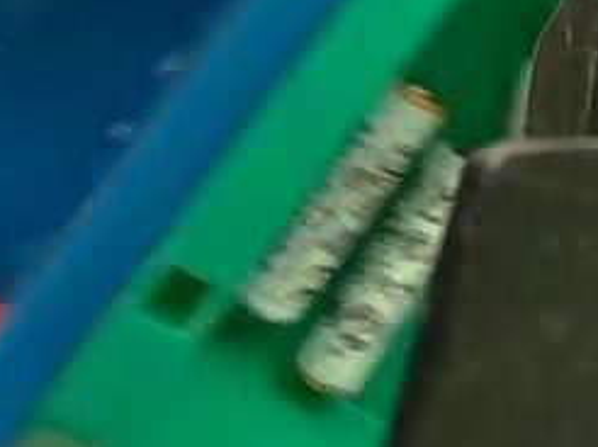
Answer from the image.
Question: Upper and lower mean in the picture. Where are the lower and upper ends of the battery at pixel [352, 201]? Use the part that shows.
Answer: [268, 322] and [428, 93]

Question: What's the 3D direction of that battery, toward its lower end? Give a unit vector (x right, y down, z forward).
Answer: x=-0.55, y=0.82, z=0.13

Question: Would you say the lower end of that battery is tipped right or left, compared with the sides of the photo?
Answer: left

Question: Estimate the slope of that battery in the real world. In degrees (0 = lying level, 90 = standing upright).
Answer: 10 degrees

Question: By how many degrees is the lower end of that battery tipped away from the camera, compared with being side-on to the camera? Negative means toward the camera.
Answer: 5

